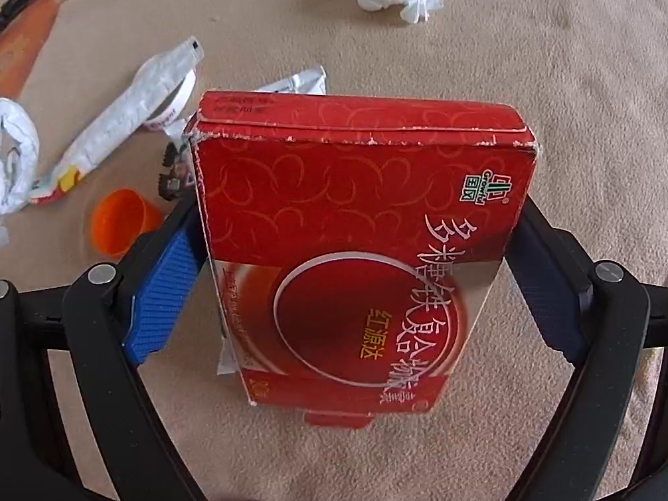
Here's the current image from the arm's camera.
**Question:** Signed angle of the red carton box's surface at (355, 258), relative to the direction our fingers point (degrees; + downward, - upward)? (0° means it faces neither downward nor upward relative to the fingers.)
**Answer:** 1

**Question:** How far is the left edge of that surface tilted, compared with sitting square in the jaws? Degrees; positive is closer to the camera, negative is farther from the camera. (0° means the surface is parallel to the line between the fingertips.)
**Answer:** 1

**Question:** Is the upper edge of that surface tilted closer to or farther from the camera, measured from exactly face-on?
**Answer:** Closer

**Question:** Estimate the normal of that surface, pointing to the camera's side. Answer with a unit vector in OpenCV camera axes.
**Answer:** [-0.03, 0.64, -0.77]

